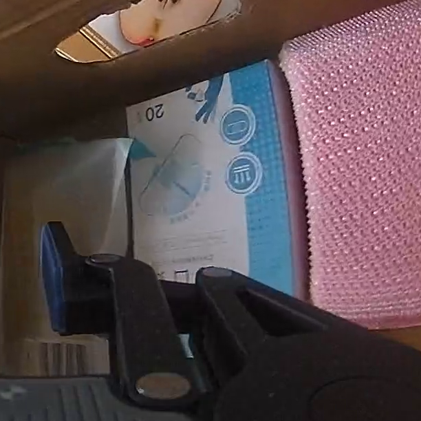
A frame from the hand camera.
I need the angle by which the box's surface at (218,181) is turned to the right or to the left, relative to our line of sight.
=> 23° left
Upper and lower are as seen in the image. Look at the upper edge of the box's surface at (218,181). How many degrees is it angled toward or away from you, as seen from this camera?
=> 7° away
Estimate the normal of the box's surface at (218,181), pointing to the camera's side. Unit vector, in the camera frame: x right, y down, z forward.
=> x=-0.41, y=-0.07, z=-0.91
